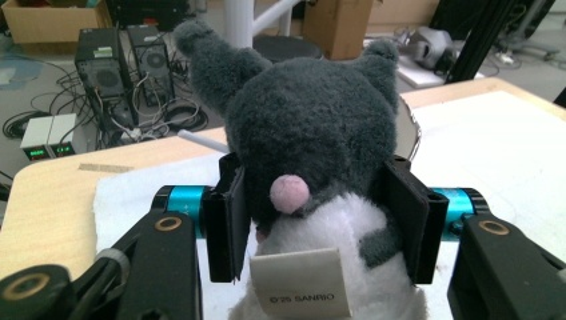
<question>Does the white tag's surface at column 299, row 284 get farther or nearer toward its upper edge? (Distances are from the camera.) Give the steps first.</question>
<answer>Normal (right, down, forward): [-0.09, 0.15, -0.99]
Result: Nearer.</answer>
